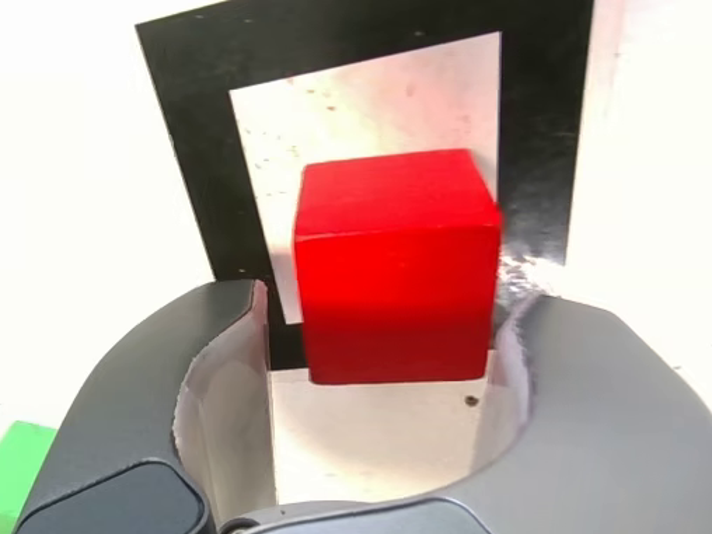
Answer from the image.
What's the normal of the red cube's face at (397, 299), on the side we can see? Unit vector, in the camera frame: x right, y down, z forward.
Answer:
(0.01, 0.47, -0.88)
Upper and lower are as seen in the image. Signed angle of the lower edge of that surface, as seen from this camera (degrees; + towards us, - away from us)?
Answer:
-32
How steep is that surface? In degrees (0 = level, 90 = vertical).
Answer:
2 deg
